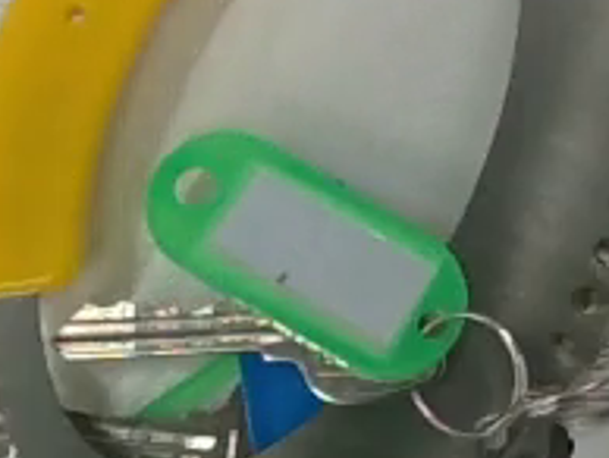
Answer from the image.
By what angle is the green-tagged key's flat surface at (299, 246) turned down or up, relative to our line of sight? Up by 17 deg.
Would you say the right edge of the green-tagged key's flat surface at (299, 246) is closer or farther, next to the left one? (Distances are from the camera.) Closer.
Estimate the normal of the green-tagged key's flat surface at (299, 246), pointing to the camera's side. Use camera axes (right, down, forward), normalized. [-0.17, -0.31, -0.94]
